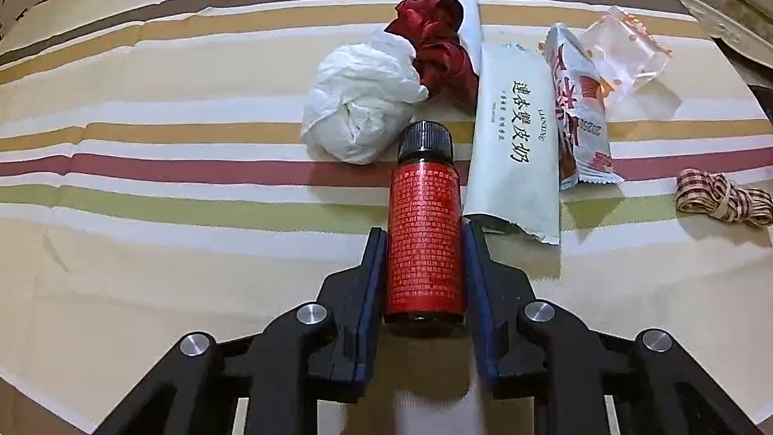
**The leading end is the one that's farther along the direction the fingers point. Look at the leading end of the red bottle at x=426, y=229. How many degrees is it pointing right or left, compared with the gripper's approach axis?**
1° right.

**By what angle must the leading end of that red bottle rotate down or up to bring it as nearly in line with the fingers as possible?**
Turn it 36° down.

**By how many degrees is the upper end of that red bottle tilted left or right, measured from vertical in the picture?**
0°.

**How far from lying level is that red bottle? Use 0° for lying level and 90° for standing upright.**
1°.

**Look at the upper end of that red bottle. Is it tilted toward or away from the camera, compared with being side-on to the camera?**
Away from the camera.

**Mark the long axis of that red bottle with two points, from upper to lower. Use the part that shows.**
x=426, y=121 and x=425, y=336

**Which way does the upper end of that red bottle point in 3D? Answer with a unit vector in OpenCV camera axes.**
[0.06, -0.89, 0.46]

